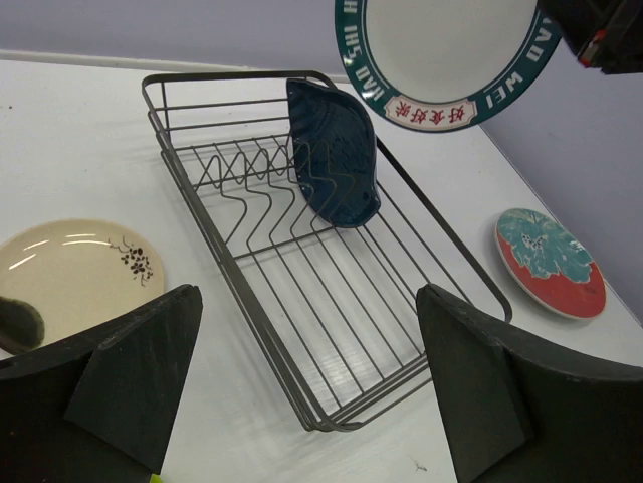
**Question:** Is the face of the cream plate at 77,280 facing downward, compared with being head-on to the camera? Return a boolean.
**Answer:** False

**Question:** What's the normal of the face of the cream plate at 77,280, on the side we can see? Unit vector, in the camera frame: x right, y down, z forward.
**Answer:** (0.36, -0.55, -0.76)

